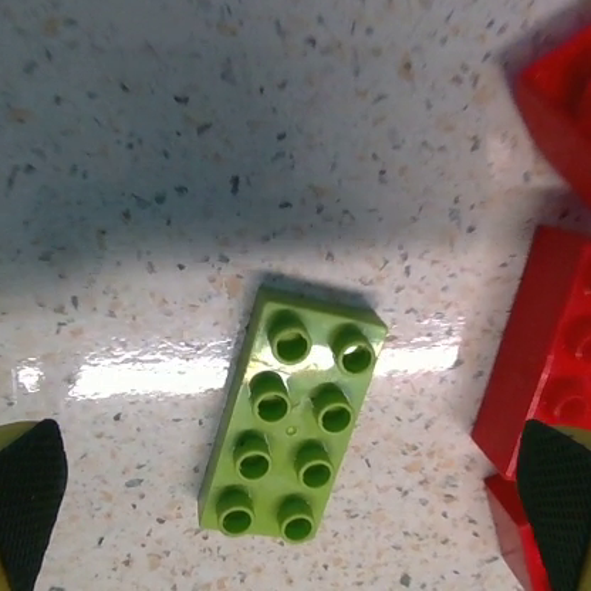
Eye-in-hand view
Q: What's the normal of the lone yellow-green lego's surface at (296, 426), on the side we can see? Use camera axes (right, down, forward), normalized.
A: [0.15, 0.33, -0.93]
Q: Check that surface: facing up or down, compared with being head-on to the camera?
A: down
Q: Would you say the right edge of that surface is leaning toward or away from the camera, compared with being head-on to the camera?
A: away from the camera
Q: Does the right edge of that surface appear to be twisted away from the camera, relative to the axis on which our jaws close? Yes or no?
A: yes
